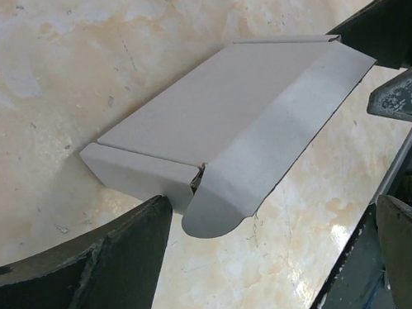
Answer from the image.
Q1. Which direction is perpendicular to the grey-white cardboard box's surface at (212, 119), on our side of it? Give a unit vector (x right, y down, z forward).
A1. [-0.37, -0.77, -0.52]

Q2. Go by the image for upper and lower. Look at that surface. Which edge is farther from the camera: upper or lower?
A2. The upper edge.

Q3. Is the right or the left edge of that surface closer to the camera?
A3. The right edge.

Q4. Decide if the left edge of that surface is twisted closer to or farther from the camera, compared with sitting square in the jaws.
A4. Farther from the camera.

